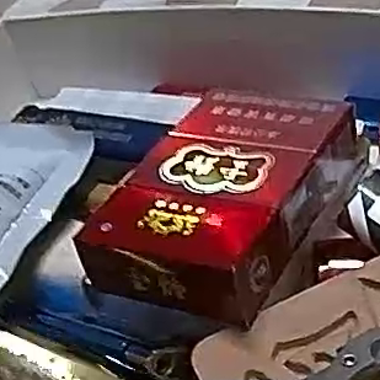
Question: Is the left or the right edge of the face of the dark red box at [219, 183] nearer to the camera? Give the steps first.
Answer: Normal (right, down, forward): (-0.23, -0.79, -0.56)
Result: right

